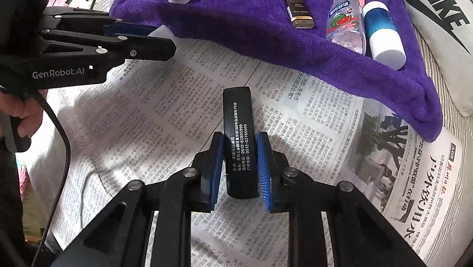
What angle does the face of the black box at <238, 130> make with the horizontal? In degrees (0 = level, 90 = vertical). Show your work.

Normal (right, down, forward): (-0.07, -0.23, -0.97)
Up: (-0.08, -0.23, -0.97)
Result: 1°

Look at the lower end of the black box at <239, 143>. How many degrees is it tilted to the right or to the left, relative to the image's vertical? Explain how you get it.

Ends: lower <242, 198>; upper <236, 87>
Result: right by 3°

